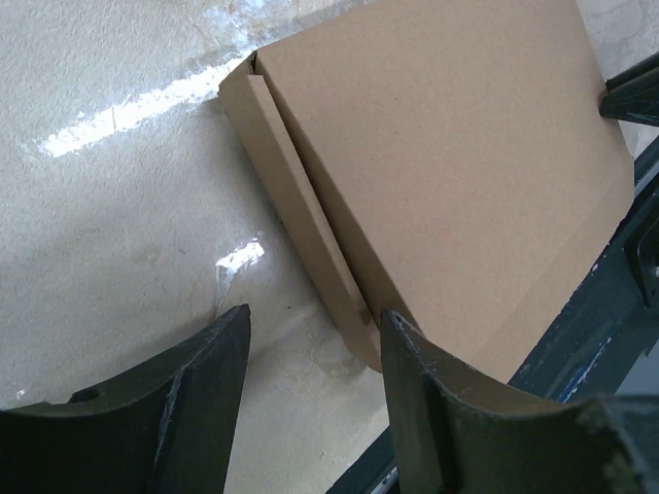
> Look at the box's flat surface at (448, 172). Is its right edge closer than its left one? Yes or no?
no
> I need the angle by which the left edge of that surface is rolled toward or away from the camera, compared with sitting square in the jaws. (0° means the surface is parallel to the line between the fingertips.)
toward by 29°
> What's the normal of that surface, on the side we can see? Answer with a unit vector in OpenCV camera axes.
(0.48, -0.06, -0.87)
